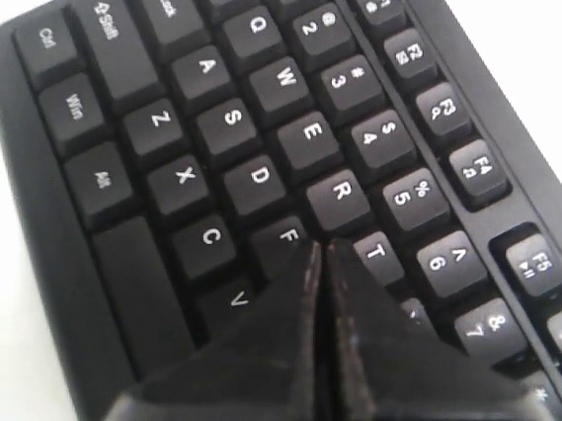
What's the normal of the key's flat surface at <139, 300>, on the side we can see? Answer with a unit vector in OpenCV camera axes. [-0.21, -0.10, -0.97]
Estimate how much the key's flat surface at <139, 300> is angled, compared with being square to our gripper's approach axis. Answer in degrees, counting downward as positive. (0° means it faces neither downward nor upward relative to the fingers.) -31
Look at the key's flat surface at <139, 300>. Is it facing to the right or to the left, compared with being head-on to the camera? Left
